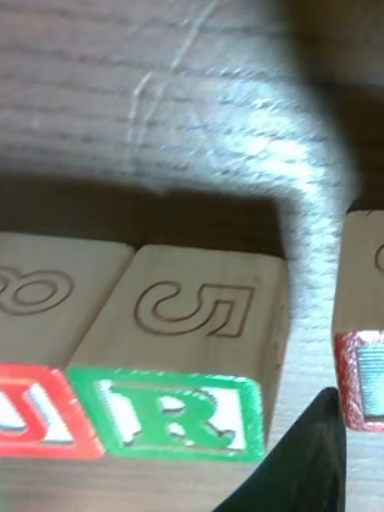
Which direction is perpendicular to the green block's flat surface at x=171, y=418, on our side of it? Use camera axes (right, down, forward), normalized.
x=-0.29, y=0.63, z=-0.72
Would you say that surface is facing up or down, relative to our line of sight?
down
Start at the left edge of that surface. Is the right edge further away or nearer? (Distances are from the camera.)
nearer
